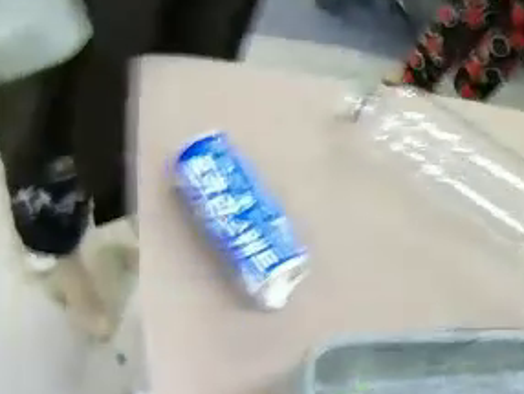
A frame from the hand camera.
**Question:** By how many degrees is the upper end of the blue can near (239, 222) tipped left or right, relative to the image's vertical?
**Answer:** 33 degrees left

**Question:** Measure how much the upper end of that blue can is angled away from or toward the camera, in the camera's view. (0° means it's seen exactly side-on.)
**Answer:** 22 degrees away

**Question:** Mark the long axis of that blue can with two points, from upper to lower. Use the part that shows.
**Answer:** (190, 142) and (291, 300)

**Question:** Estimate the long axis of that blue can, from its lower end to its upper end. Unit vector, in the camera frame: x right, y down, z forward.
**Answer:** x=-0.52, y=-0.77, z=0.38

